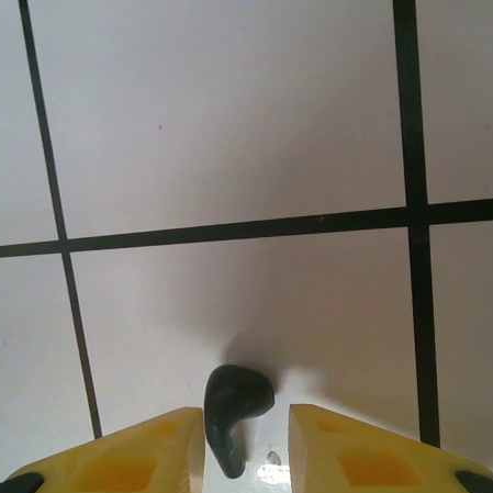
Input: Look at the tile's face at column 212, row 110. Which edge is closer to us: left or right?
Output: The right edge.
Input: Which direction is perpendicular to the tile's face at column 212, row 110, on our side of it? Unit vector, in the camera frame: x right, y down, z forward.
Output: x=-0.44, y=0.14, z=-0.89
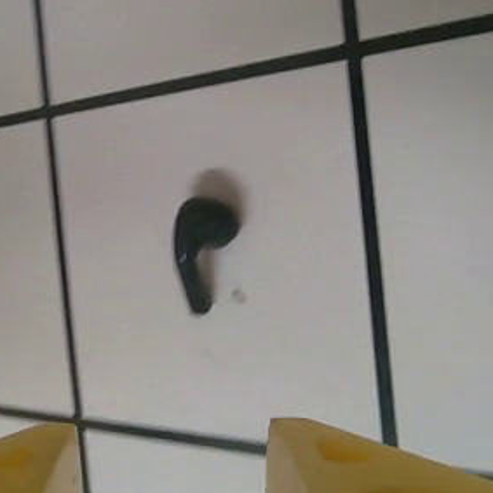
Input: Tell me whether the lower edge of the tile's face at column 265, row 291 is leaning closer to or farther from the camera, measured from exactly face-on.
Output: Farther from the camera.
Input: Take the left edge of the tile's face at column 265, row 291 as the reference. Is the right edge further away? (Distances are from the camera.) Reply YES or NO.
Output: NO
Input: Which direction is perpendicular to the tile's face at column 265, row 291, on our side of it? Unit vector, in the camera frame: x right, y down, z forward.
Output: x=-0.46, y=0.12, z=-0.88
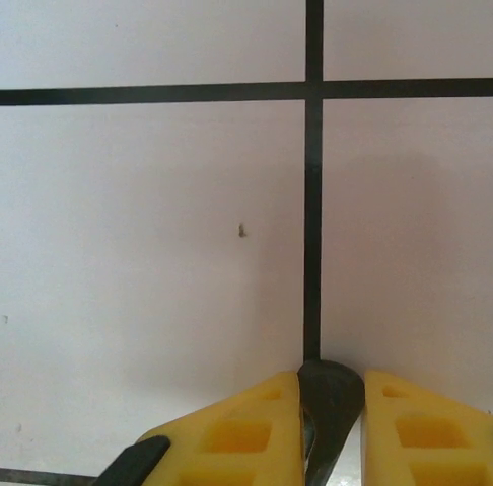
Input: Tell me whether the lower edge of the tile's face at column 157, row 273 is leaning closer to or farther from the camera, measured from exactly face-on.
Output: Farther from the camera.
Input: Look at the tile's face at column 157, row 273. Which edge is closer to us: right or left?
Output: The right edge.
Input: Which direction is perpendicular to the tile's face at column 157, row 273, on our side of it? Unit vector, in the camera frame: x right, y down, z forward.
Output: x=-0.30, y=0.09, z=-0.95
